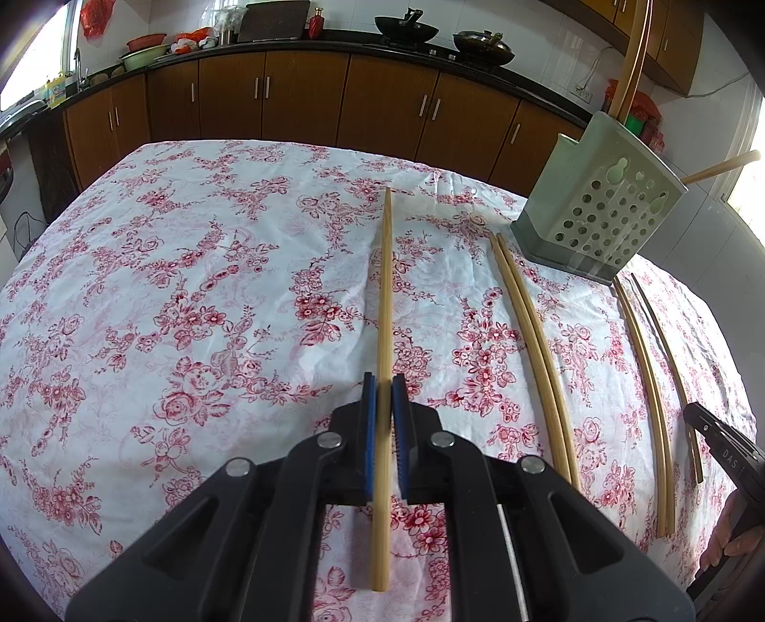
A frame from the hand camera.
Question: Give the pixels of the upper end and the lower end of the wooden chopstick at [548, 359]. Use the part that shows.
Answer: [497, 233] and [577, 490]

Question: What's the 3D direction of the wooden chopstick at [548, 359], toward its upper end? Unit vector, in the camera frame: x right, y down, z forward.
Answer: x=-0.01, y=-0.78, z=0.63

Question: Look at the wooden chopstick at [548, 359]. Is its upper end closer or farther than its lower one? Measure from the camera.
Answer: farther

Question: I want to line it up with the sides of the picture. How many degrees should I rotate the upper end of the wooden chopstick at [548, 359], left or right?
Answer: turn it 17 degrees right

